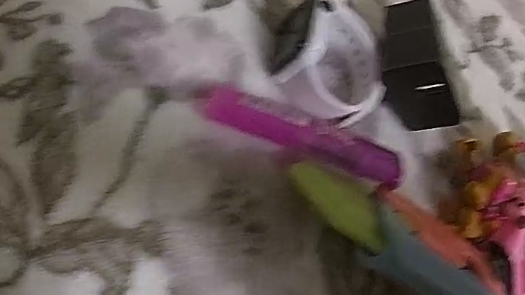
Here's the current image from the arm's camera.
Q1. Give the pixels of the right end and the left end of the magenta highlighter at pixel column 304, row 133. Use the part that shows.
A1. column 402, row 175 and column 204, row 96

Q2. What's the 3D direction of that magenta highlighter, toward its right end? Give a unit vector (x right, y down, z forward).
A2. x=0.93, y=0.35, z=0.02

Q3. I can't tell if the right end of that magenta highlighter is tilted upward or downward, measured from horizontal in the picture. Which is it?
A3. downward

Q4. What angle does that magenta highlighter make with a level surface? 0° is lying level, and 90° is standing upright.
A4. 10 deg

